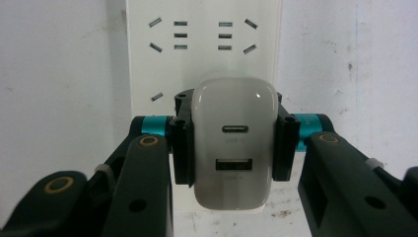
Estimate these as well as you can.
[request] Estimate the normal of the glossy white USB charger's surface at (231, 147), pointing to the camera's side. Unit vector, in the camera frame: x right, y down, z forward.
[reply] x=-0.02, y=0.24, z=-0.97
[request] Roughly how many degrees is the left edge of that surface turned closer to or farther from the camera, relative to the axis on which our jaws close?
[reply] Farther from the camera by 2 degrees
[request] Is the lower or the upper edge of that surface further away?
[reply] The lower edge
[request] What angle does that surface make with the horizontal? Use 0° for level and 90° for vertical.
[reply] 2 degrees
